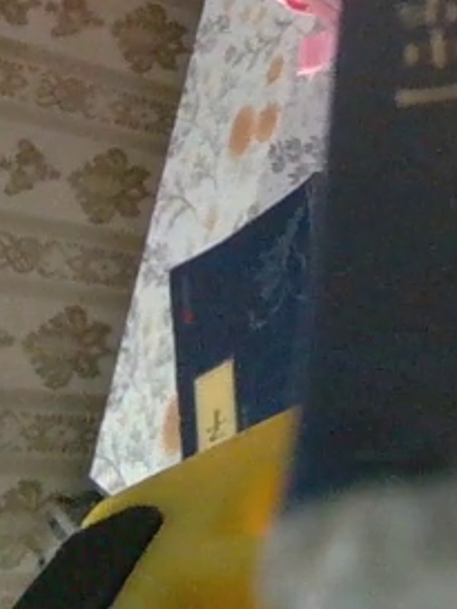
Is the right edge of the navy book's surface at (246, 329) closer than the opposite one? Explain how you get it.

Normal (right, down, forward): (-0.77, -0.24, -0.59)
Result: Yes

